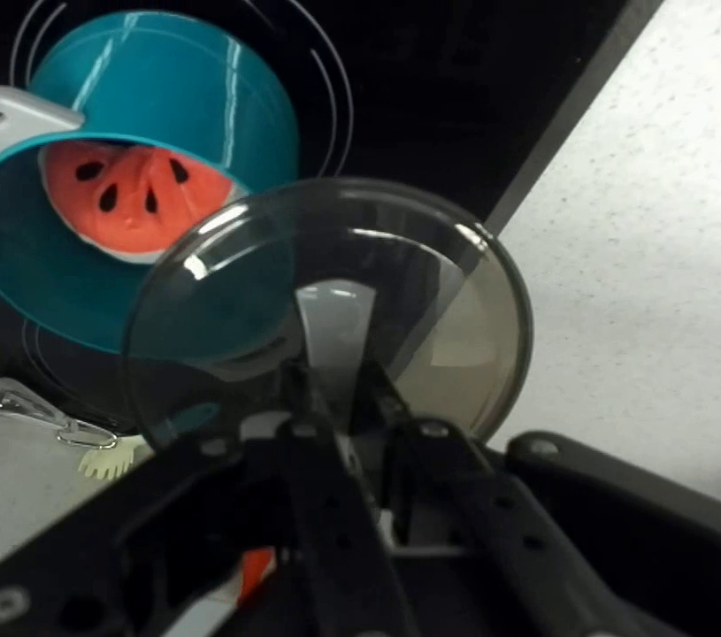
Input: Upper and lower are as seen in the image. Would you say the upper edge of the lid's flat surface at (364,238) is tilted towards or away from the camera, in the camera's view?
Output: towards the camera
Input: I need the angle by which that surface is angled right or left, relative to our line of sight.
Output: right by 12 deg
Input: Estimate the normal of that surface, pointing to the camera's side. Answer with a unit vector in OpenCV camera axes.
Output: [0.17, 0.50, -0.85]
